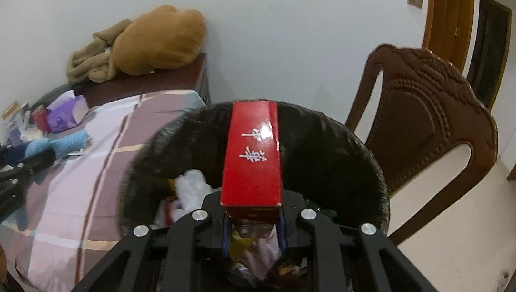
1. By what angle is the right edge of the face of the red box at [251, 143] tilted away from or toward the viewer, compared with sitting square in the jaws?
2 degrees toward
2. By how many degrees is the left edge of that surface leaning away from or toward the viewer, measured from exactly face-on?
4 degrees away
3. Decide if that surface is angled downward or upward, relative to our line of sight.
up
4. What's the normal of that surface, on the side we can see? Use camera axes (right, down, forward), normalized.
x=-0.03, y=-0.53, z=-0.85
